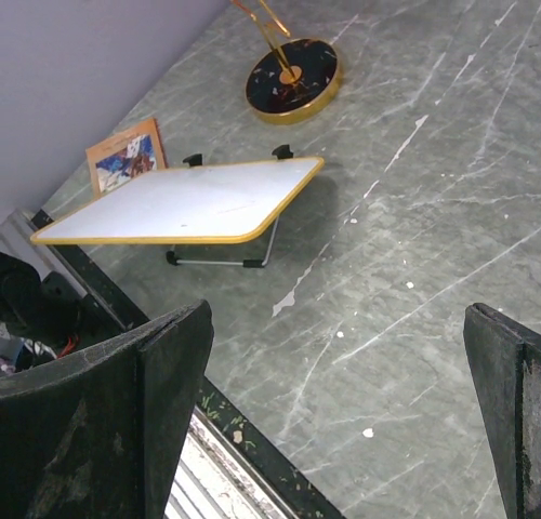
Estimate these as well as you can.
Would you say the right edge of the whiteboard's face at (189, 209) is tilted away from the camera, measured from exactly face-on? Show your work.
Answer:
Normal (right, down, forward): x=-0.26, y=-0.84, z=-0.47
Result: Nope
